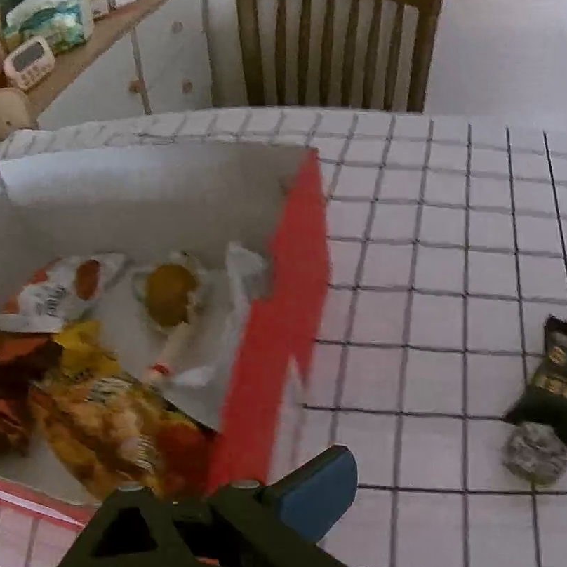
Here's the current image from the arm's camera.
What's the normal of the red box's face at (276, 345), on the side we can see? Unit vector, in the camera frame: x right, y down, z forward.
x=0.96, y=0.06, z=-0.28
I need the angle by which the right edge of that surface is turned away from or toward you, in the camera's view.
73° away
